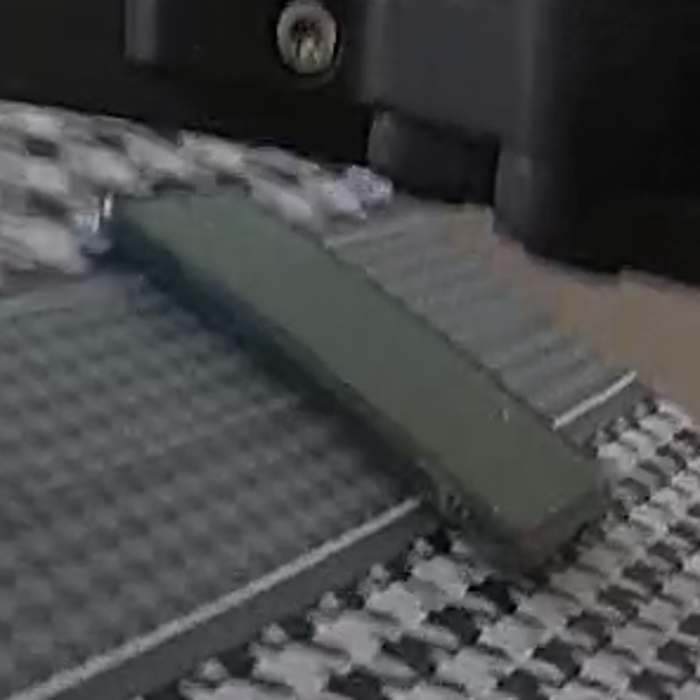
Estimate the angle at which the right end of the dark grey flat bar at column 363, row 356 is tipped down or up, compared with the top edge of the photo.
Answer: Down by 38°.
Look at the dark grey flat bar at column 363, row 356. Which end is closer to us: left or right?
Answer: Right.
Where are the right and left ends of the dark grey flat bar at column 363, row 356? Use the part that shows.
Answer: column 584, row 541 and column 126, row 187
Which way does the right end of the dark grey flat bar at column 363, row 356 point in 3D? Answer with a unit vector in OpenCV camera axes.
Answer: [0.78, 0.54, -0.32]
